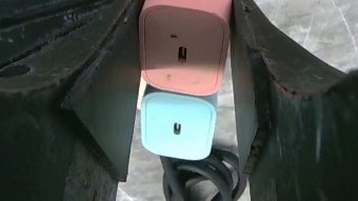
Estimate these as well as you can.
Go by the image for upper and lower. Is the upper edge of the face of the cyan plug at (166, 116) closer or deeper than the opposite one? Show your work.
Normal (right, down, forward): [-0.14, 0.78, -0.61]
Result: Closer.

